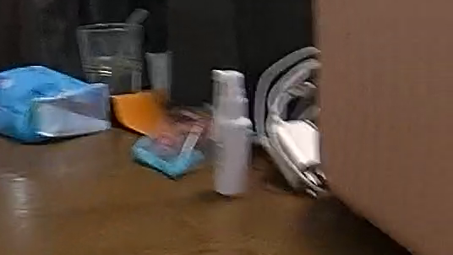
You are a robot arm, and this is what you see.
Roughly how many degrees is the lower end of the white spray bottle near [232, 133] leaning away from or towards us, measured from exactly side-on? 6 degrees away
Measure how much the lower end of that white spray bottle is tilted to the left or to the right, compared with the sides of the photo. 3 degrees right
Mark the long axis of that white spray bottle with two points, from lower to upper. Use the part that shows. [233, 196] and [227, 69]
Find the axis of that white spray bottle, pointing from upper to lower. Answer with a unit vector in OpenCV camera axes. (0.05, 0.99, 0.10)
